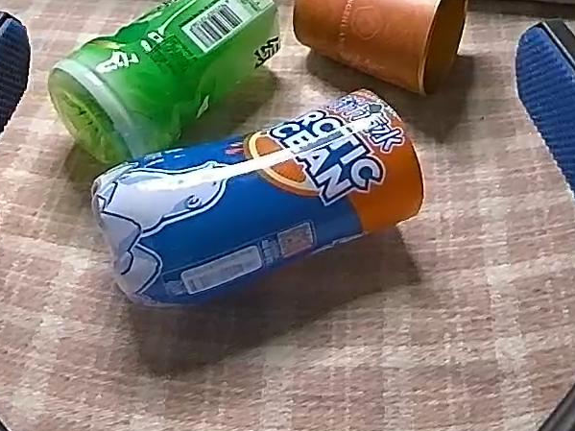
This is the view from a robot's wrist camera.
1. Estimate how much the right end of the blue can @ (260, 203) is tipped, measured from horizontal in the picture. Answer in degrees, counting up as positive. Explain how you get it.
Ends: right (410, 137); left (105, 253)
Result: 21
